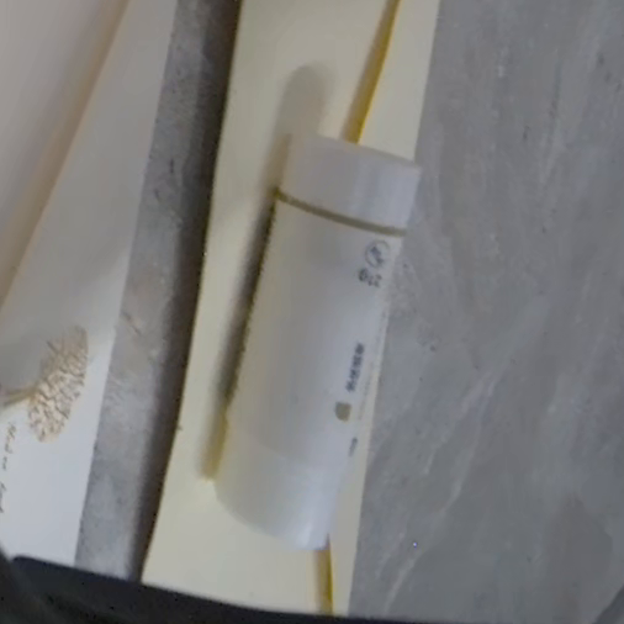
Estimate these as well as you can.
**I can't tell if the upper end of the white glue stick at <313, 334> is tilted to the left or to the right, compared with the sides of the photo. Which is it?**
To the right

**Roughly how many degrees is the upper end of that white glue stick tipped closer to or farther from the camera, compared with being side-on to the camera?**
15 deg closer to the camera

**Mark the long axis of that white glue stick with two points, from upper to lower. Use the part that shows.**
<353, 144> and <270, 536>

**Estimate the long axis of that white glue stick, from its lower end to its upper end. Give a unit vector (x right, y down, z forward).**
(0.27, -0.93, -0.23)

